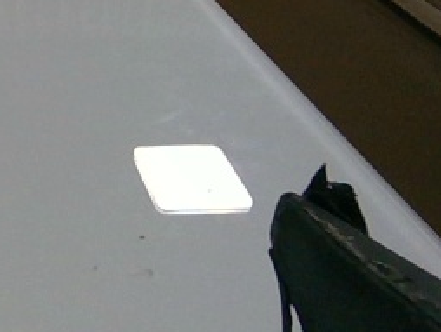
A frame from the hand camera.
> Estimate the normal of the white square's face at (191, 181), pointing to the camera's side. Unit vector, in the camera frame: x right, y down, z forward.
(0.22, -0.79, -0.57)
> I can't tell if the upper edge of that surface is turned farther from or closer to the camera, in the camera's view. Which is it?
Farther
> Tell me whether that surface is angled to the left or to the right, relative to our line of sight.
Right
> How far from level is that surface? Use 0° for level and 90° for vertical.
0 deg
